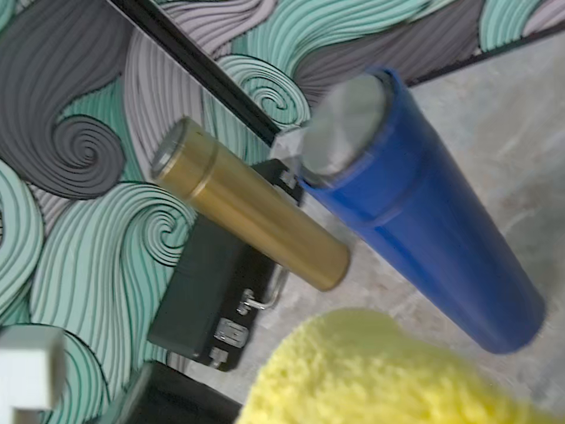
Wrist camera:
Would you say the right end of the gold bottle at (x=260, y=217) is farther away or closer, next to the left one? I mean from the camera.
Farther away.

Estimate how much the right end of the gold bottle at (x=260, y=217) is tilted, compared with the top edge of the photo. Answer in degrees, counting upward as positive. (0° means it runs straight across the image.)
-36

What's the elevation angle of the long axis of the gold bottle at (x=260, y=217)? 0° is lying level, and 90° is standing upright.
89°.

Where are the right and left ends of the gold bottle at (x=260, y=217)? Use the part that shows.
(x=343, y=277) and (x=160, y=144)

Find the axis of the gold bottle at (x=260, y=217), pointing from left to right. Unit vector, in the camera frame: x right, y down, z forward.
x=0.73, y=0.50, z=0.46

